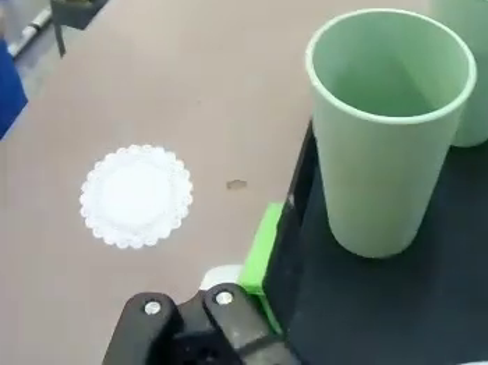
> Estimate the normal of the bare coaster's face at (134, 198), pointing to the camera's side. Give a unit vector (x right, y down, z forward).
(-0.12, -0.57, -0.81)
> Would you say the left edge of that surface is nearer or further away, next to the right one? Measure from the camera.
Further away.
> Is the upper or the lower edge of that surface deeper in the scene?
The upper edge.
